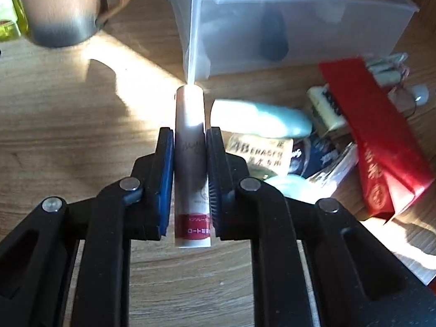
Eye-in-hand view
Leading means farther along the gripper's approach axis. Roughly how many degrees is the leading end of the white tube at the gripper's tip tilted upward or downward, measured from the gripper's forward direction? up by 38°
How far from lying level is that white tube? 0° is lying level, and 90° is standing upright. 9°
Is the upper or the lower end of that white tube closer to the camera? lower
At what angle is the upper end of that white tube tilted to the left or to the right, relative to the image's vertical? left by 2°
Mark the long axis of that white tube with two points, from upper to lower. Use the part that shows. (x=188, y=85) and (x=193, y=247)
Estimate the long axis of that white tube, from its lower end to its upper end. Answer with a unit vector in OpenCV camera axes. (-0.08, -0.96, 0.27)
